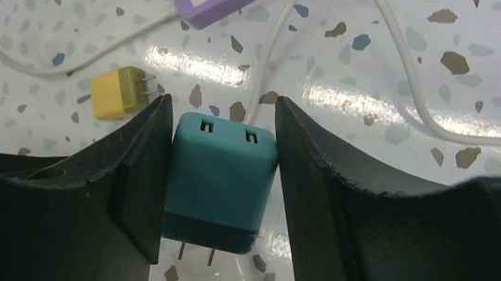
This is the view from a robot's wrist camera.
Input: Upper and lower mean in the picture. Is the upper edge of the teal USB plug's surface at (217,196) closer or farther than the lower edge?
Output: Closer.
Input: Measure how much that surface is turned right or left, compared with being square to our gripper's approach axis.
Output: 4° right.
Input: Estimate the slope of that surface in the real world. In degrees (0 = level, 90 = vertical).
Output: 29°.
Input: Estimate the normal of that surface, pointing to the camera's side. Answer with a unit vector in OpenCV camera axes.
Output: [0.11, 0.40, -0.91]
